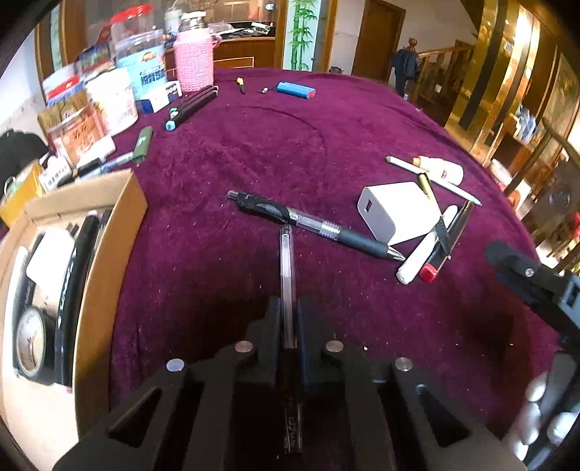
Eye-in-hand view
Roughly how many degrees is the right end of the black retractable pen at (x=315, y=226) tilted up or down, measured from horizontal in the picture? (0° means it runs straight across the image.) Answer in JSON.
{"direction": "down", "degrees": 20}
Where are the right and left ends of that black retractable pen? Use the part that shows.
(x=404, y=259) and (x=226, y=195)
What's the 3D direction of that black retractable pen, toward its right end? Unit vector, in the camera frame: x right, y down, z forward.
[0.93, 0.34, -0.16]
